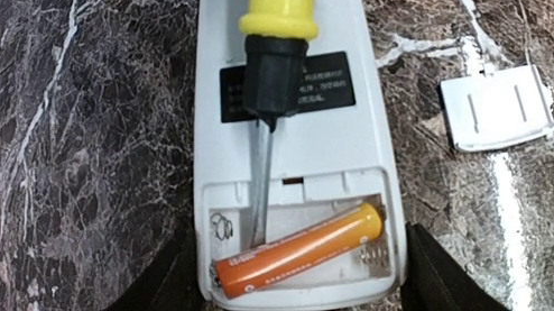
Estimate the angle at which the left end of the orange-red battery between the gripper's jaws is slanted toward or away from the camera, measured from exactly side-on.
0 degrees
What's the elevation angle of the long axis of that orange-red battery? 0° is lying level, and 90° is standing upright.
9 degrees
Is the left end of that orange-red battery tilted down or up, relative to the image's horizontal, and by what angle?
24 degrees down
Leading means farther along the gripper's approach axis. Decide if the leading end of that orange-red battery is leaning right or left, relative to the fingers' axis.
Right
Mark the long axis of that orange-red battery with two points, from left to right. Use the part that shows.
column 219, row 284 and column 379, row 213
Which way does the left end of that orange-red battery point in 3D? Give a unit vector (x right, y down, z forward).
[-0.91, 0.40, -0.05]
